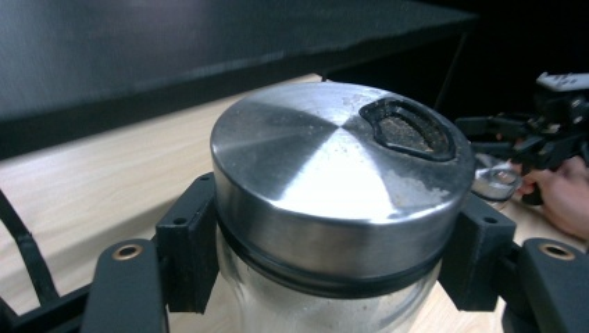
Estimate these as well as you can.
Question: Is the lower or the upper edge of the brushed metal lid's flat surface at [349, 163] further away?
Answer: Upper

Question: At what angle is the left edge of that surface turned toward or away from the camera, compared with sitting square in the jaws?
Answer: 2° toward

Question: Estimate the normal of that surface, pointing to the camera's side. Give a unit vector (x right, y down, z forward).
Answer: (0.04, -0.77, -0.64)

